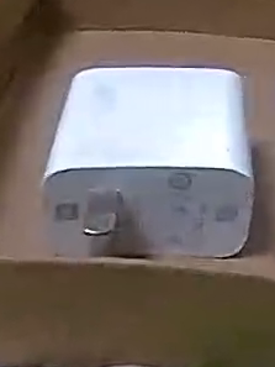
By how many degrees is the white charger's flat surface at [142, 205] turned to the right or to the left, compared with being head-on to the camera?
7 deg to the left.
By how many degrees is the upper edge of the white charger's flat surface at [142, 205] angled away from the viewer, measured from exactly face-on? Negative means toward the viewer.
-34
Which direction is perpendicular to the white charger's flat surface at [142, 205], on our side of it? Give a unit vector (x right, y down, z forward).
[-0.10, 0.53, -0.84]
